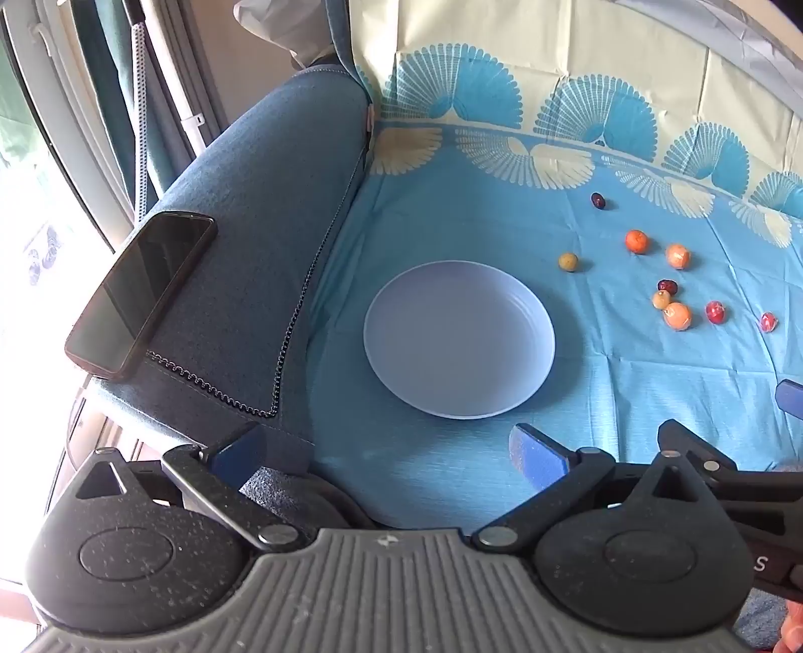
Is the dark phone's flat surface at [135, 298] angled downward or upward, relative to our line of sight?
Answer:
up
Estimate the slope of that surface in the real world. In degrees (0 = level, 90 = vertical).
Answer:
12 degrees
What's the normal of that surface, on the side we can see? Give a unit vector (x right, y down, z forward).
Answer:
[0.15, -0.54, -0.83]
